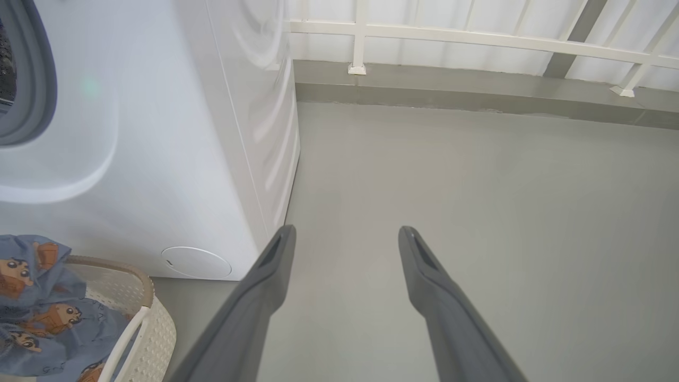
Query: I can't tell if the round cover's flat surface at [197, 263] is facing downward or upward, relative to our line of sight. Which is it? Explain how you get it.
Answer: Normal (right, down, forward): (-0.02, 0.69, -0.73)
Result: Downward.
